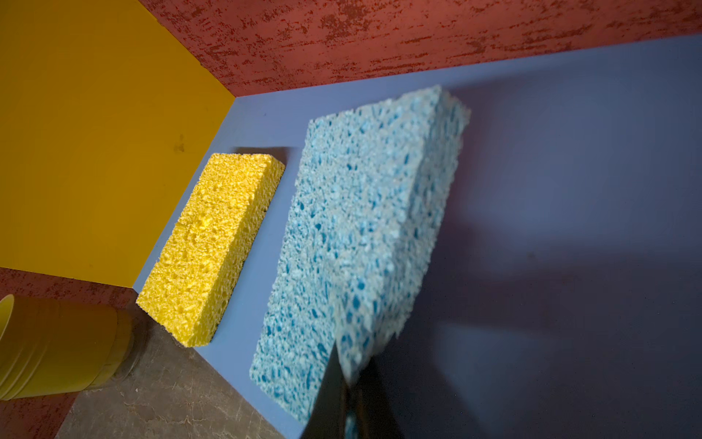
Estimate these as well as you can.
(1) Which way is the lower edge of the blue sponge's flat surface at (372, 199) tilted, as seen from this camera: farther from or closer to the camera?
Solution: closer
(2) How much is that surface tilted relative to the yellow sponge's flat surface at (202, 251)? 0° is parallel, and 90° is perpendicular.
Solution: 26°
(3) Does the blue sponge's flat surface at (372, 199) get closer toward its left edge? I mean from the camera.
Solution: nope
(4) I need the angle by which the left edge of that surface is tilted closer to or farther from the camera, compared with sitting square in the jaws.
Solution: 52° farther
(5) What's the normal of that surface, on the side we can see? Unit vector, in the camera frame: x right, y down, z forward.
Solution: [-0.77, -0.18, -0.61]
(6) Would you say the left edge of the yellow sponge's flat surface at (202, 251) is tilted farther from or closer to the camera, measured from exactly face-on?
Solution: farther
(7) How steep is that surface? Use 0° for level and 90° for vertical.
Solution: 1°
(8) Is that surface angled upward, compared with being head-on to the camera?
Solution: yep
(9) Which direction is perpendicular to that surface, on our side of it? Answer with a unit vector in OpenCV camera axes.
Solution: [-0.43, -0.37, -0.82]
